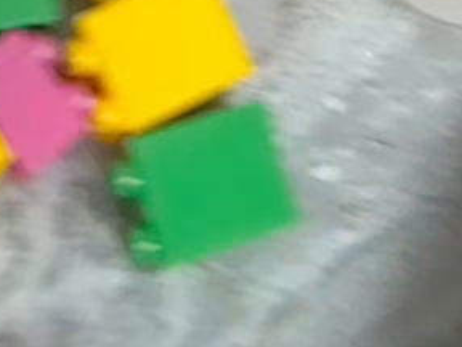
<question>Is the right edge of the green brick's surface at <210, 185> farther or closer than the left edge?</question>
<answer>Farther.</answer>
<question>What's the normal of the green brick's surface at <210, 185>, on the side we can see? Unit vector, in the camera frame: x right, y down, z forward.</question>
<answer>x=0.21, y=-0.12, z=-0.97</answer>
